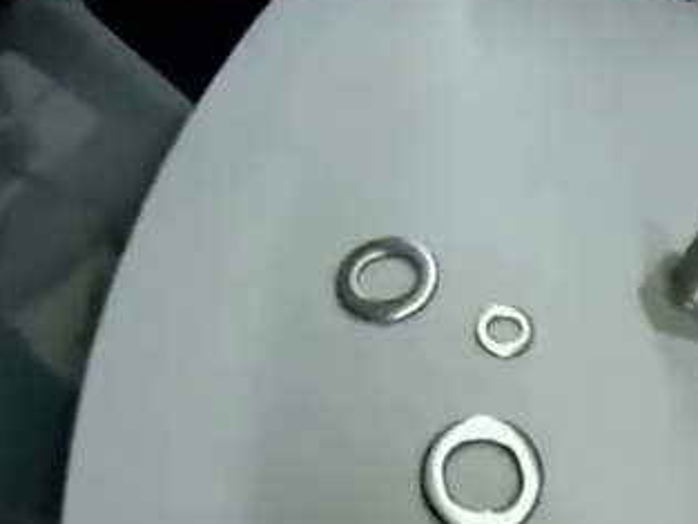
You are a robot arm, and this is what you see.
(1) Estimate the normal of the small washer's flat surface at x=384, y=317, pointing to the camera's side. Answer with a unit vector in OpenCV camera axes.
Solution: (-0.19, -0.63, -0.75)
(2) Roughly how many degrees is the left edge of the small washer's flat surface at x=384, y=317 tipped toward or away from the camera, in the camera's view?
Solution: 8 degrees away from the camera.
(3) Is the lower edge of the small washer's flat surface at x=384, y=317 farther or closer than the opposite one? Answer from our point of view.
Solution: Closer.
